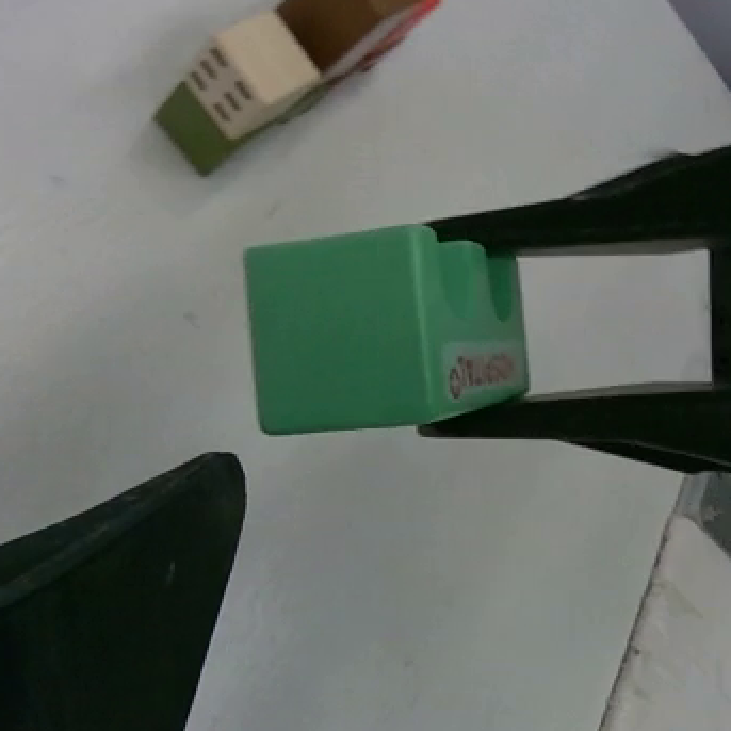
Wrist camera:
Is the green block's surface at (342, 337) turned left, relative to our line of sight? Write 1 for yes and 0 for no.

1

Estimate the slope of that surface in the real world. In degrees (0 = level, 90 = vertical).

60°.

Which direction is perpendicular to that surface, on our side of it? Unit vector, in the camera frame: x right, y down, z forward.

[-0.42, 0.03, -0.91]

